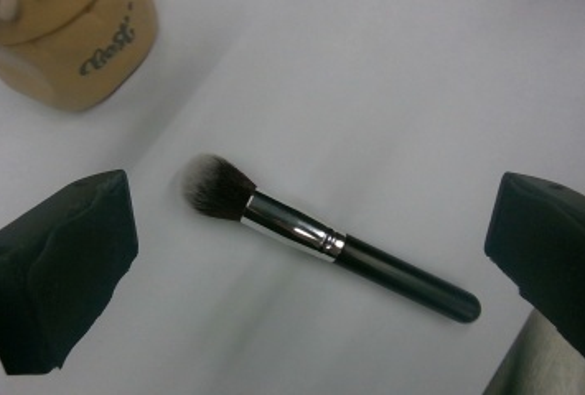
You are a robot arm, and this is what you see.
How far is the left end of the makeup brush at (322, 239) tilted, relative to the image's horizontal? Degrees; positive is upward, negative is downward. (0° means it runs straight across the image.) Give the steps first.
Ends: left (184, 172); right (478, 315)
Result: 26

